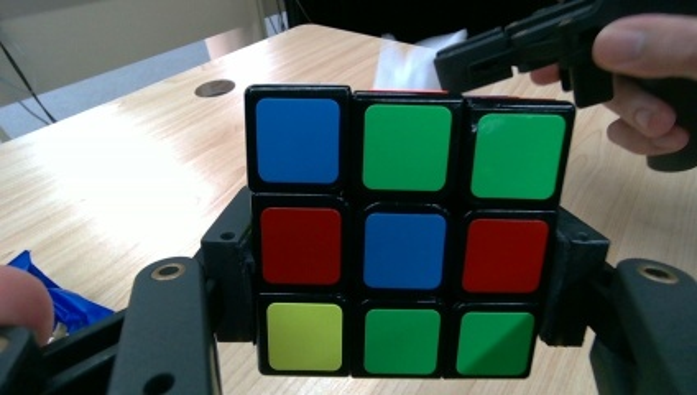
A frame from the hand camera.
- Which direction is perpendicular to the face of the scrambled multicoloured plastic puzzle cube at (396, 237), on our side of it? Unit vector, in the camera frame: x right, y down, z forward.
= (-0.02, 0.22, -0.98)
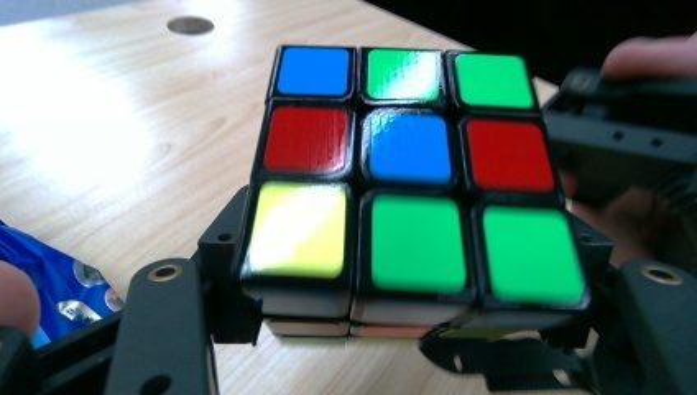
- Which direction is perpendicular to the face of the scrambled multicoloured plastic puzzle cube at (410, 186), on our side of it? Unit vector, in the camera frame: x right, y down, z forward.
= (0.00, -0.47, -0.88)
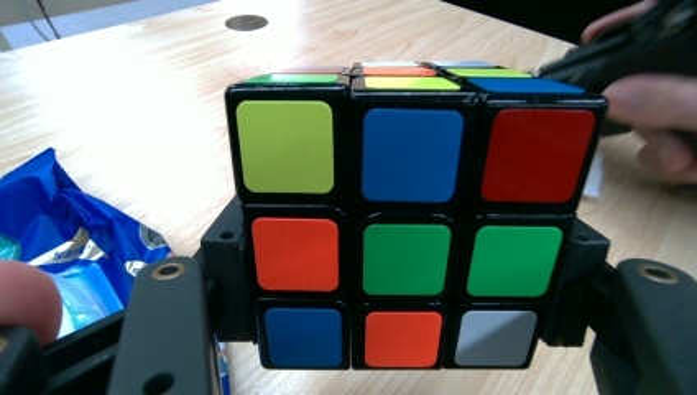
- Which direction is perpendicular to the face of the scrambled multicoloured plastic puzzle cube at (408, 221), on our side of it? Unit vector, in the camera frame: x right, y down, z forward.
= (-0.04, 0.35, -0.93)
